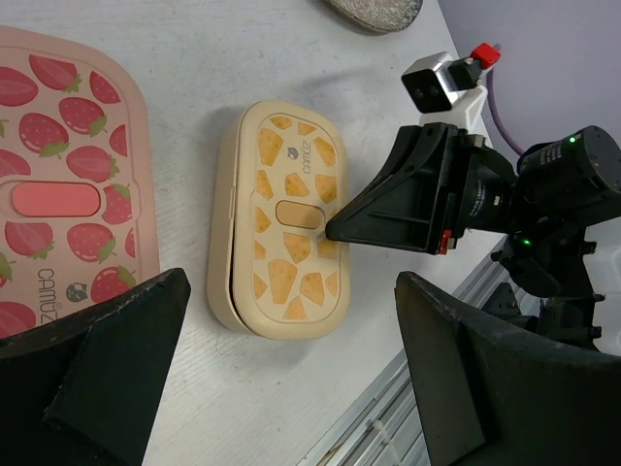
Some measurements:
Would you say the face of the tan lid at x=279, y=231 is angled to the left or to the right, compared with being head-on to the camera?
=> To the right.
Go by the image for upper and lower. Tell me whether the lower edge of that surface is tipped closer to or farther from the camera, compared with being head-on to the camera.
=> Closer to the camera.
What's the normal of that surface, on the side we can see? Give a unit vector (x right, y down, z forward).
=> x=0.57, y=-0.18, z=-0.80
